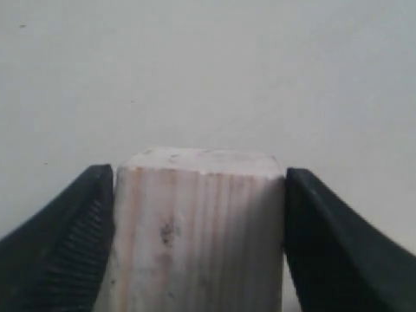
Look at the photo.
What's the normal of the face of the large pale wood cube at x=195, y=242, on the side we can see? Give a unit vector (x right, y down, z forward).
(-0.06, 0.13, -0.99)
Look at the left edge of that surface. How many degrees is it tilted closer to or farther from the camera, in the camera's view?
farther from the camera by 5 degrees
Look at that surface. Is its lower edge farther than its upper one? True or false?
true
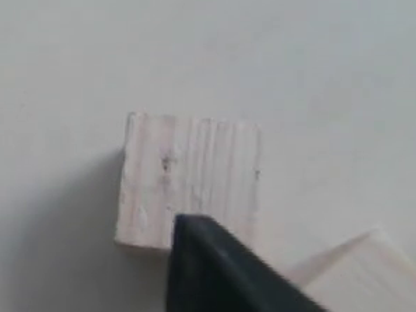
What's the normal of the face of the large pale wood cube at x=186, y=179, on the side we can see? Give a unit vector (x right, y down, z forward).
(0.04, -0.21, -0.98)
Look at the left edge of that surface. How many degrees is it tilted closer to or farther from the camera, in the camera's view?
closer to the camera by 1 degree
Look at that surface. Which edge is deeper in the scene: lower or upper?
the upper edge
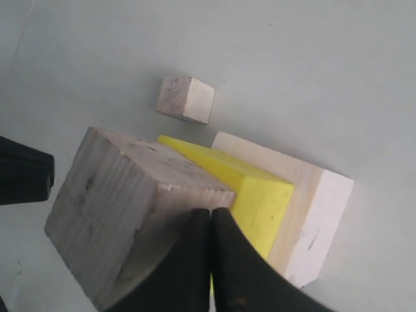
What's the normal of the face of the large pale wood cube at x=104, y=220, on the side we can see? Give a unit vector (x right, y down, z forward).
(-0.57, -0.19, -0.80)
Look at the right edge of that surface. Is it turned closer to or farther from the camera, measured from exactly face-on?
closer to the camera
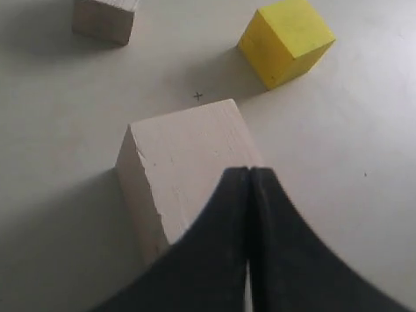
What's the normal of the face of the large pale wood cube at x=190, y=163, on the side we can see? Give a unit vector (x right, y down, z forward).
(0.27, -0.37, -0.89)
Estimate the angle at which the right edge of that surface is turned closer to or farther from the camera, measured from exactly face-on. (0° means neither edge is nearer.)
farther from the camera by 15 degrees
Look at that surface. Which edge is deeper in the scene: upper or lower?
the upper edge
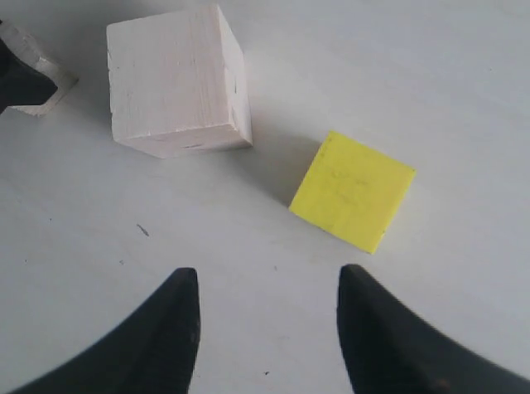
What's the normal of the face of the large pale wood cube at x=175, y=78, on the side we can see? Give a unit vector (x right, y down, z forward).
(-0.18, -0.05, -0.98)
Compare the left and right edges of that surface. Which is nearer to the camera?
the right edge
